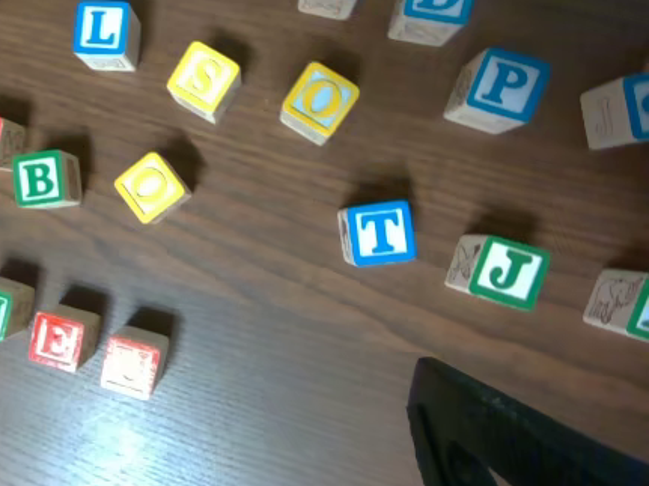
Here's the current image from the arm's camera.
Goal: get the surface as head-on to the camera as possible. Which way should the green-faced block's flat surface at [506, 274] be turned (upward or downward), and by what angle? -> Turn it up by 5 degrees.
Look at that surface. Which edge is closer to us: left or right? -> Left.
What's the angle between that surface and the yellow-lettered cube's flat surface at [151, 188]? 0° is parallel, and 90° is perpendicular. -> 1 degree.
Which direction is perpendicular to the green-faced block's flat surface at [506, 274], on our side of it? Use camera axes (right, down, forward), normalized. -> (0.12, 0.03, -0.99)
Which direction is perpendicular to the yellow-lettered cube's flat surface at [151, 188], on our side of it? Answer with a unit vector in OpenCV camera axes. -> (0.13, 0.04, -0.99)
